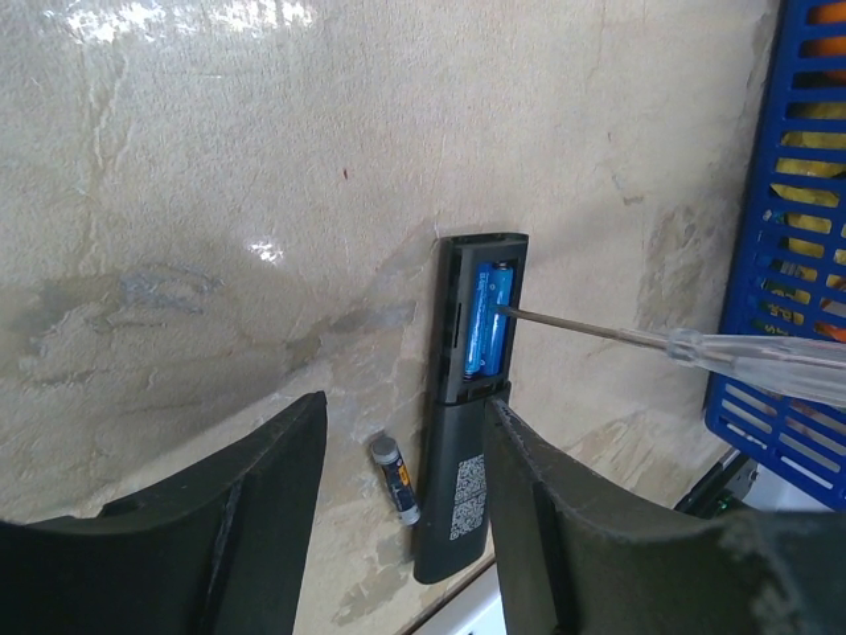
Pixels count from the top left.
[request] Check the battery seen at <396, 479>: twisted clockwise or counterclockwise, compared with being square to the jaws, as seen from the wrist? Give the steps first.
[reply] Ends: upper <379, 436>; lower <414, 523>
Axis, lower to upper (right, down, forward): x=-0.24, y=-0.82, z=-0.51
Fingers: x=0.00, y=-0.74, z=0.67
Result: Counterclockwise.
